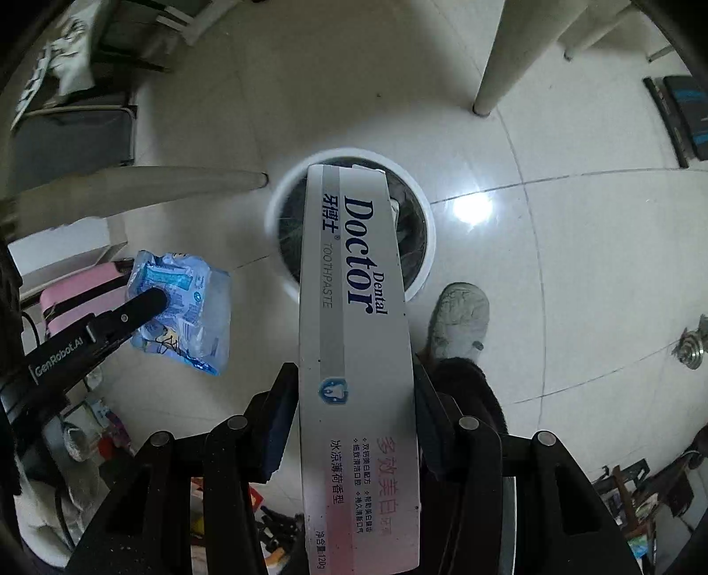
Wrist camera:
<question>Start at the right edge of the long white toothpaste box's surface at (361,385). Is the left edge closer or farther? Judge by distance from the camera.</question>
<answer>Closer</answer>
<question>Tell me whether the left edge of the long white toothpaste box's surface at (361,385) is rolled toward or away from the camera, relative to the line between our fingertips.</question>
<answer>Toward the camera</answer>
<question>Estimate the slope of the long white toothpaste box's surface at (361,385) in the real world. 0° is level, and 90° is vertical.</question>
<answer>51°</answer>
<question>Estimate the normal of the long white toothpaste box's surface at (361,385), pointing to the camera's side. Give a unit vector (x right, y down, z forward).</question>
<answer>x=0.22, y=-0.43, z=-0.88</answer>
